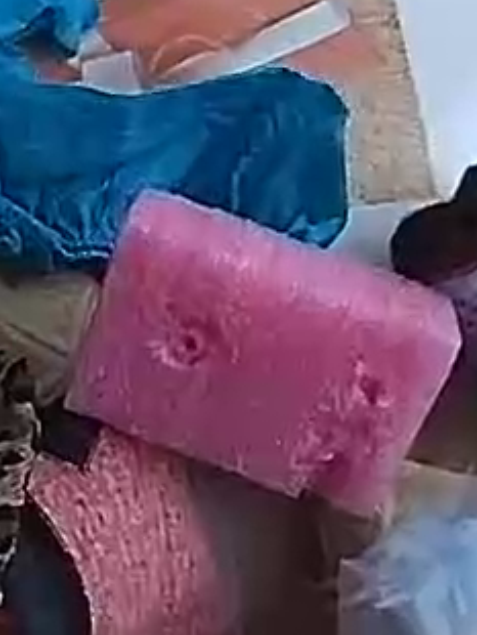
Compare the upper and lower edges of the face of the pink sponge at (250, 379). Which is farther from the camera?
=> lower
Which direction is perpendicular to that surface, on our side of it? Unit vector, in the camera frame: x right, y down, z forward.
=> (-0.10, 0.44, -0.89)
